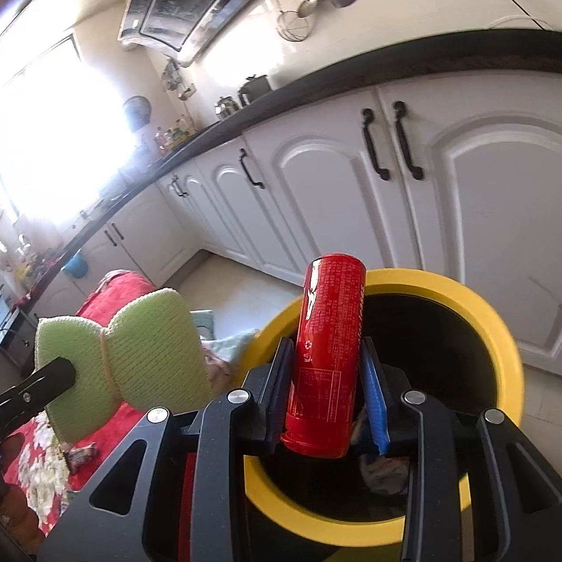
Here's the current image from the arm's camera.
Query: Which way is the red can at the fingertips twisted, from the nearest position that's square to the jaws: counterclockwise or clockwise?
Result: Clockwise
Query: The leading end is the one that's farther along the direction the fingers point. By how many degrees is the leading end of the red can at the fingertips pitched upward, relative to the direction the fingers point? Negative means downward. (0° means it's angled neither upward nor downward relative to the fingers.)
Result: 53
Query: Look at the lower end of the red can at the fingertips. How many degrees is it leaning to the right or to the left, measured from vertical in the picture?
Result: 7° to the left
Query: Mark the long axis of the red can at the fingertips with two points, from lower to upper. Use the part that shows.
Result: (313, 456) and (337, 253)
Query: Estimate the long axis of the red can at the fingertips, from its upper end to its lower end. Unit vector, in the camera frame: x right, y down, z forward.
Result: x=-0.17, y=0.92, z=-0.35
